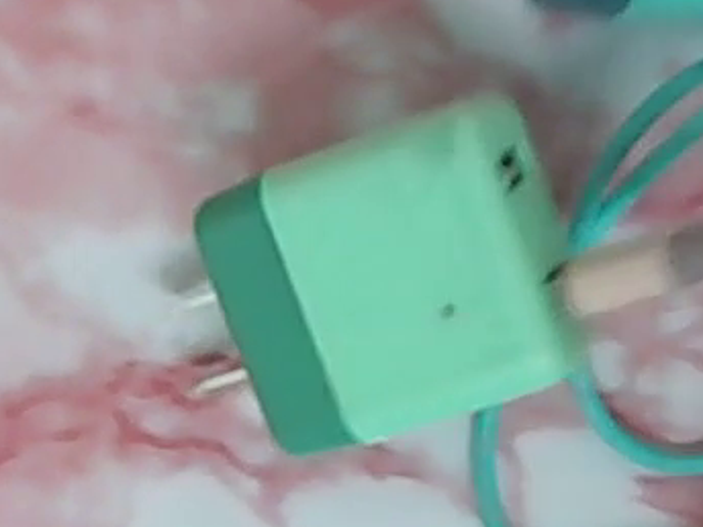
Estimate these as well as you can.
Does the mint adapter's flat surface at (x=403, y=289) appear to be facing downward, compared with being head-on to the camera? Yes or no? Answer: Yes.
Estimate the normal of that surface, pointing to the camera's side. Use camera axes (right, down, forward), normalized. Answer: (-0.10, 0.23, -0.97)
